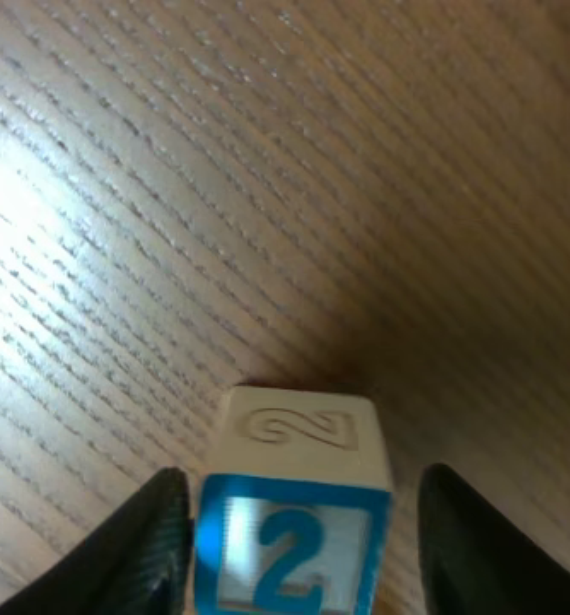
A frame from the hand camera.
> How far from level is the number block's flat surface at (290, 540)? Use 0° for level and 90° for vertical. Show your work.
Normal (right, down, forward): [-0.01, 0.22, -0.97]
Up: [-0.04, 0.30, -0.95]
Result: 5°.
